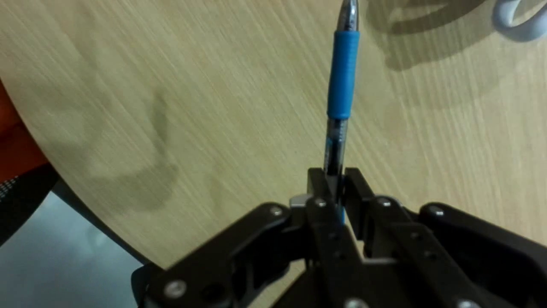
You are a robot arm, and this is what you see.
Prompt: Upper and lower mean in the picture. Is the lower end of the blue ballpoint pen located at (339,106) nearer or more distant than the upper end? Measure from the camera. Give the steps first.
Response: Ends: lower (329,202); upper (351,0)
Axis, upper to lower (right, down, forward): x=-0.04, y=0.94, z=0.33
Result: More distant.

